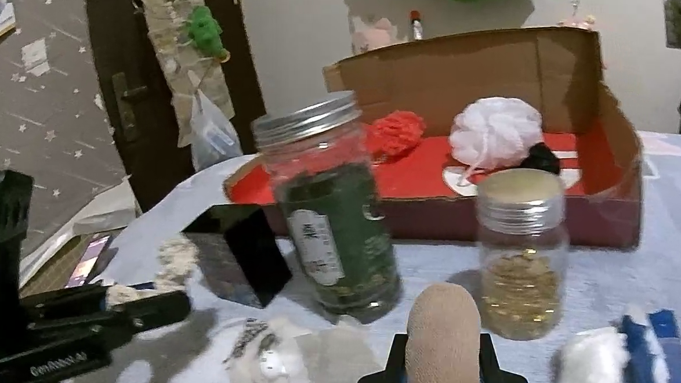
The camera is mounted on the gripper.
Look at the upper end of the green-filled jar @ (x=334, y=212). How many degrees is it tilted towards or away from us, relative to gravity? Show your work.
Ends: upper (x=302, y=102); lower (x=372, y=321)
Axis, lower to upper (right, down, forward): x=-0.28, y=-0.91, z=-0.31
Up: x=-0.29, y=-0.89, z=-0.36
Result: 3° away from us

